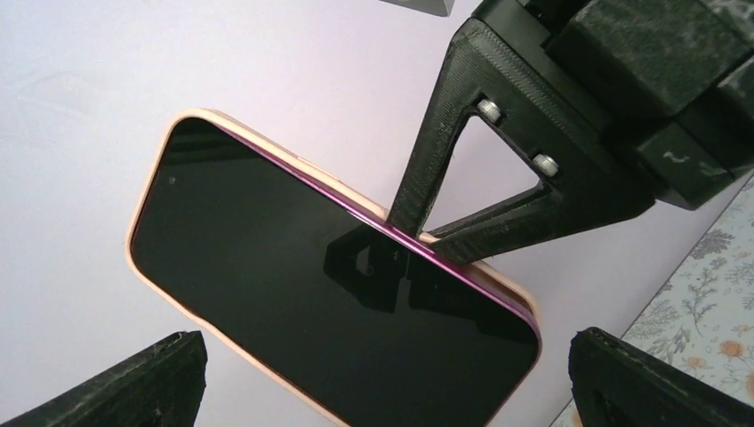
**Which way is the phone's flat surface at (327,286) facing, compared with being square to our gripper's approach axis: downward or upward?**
Upward

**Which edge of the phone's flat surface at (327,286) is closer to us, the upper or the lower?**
The upper edge

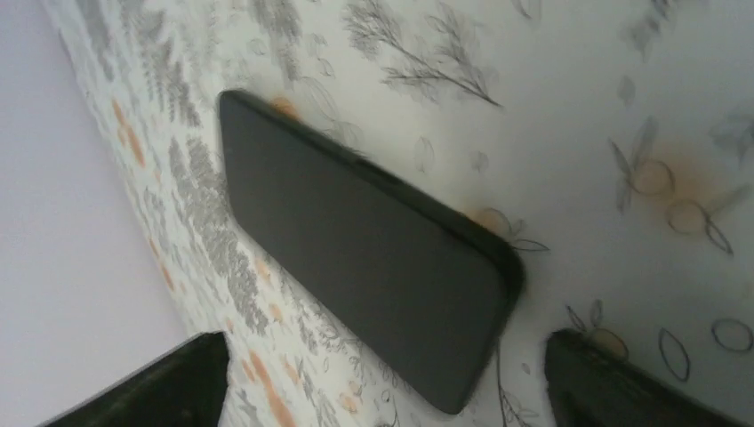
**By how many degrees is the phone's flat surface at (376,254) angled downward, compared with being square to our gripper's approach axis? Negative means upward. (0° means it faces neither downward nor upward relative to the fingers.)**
1

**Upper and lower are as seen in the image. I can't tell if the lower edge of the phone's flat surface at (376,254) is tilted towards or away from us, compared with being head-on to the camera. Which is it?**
Away from us

